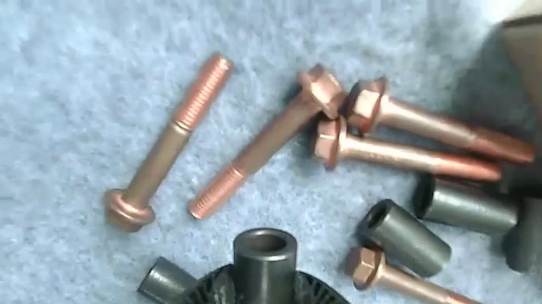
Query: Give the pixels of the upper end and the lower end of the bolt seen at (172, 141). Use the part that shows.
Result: (225, 57) and (117, 226)
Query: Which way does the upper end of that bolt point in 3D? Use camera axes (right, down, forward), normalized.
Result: x=0.58, y=-0.79, z=-0.16
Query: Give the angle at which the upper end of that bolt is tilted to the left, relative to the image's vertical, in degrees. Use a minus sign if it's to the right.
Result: -33
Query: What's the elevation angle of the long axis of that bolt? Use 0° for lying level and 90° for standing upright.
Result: 4°
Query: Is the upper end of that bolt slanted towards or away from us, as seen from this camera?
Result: Towards us
